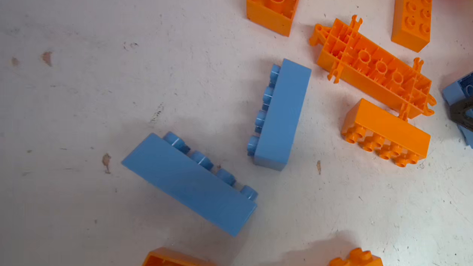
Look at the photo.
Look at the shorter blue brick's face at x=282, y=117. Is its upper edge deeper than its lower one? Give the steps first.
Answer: Normal (right, down, forward): (-0.03, -0.25, -0.97)
Result: yes
